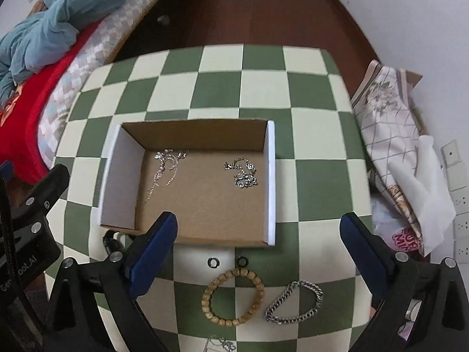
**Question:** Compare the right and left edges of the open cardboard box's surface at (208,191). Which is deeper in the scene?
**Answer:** The left edge.

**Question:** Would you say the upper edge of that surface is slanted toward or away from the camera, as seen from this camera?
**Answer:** Away from the camera.

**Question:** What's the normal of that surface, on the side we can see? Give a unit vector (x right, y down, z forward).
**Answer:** x=-0.08, y=-0.27, z=-0.96

